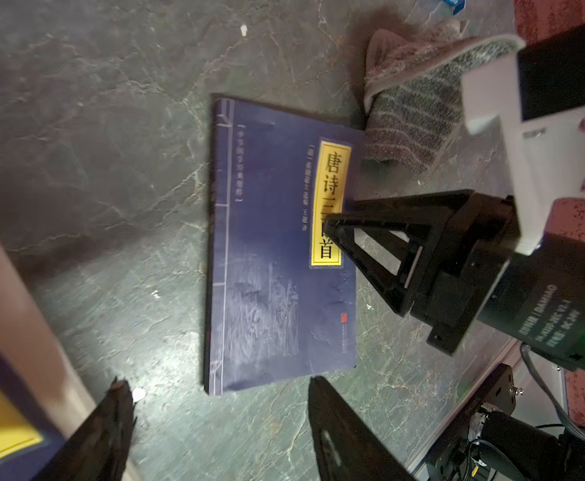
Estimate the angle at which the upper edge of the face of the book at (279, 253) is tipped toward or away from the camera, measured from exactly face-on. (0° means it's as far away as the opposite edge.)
6 degrees toward the camera
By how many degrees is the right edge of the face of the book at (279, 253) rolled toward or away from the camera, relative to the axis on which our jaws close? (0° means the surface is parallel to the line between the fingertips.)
24 degrees away from the camera
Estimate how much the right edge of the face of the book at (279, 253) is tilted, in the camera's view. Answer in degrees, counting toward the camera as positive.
-36
